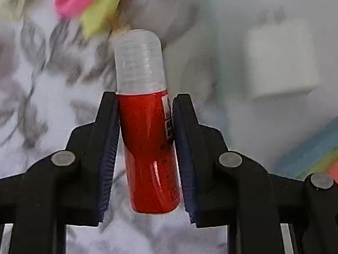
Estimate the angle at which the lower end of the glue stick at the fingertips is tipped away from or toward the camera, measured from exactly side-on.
away by 6 degrees
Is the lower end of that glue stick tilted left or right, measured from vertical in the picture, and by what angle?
right by 6 degrees
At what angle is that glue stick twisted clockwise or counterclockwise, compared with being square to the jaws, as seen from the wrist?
counterclockwise by 7 degrees
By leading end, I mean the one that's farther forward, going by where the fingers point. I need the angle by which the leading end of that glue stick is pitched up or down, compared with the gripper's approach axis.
up by 62 degrees
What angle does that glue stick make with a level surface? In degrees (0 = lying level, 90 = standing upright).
13 degrees
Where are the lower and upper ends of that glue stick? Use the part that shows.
(156, 213) and (136, 29)
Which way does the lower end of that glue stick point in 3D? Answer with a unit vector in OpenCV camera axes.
(0.11, 0.99, 0.12)
